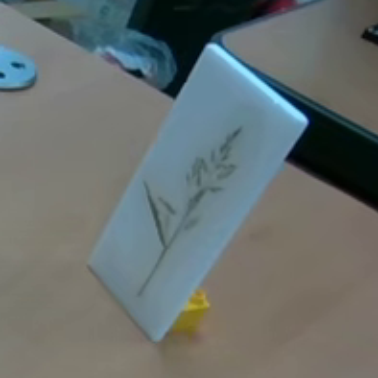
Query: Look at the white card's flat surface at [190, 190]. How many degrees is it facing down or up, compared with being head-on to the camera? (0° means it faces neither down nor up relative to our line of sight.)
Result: up by 1 degree
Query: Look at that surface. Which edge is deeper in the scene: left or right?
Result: left
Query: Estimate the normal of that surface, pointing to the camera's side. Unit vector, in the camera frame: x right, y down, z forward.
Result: [-0.69, -0.02, -0.73]
